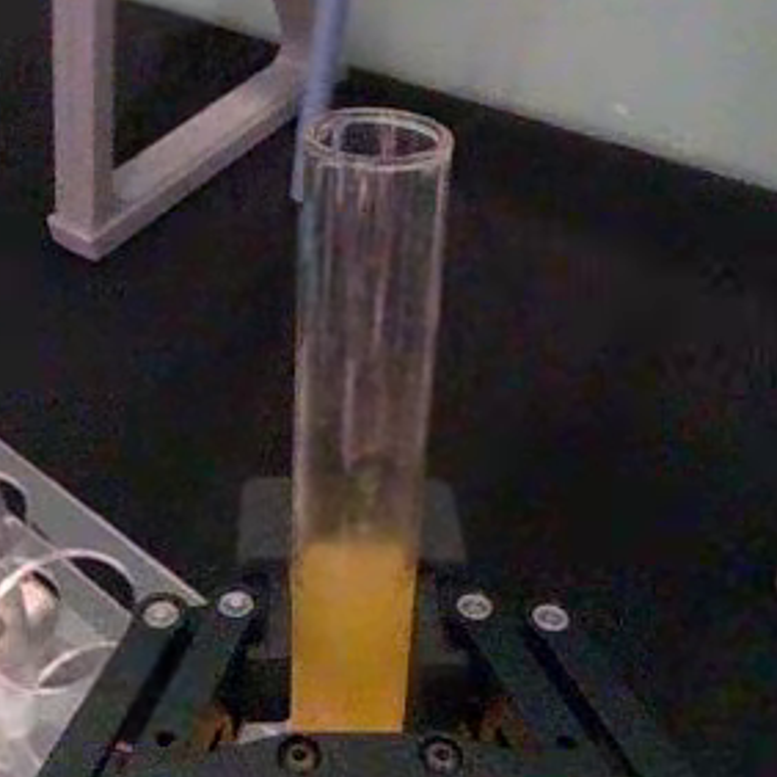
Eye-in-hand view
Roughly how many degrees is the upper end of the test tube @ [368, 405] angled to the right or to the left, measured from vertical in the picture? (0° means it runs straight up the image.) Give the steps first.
Ends: upper [388, 110]; lower [346, 734]
Result: to the right by 4 deg
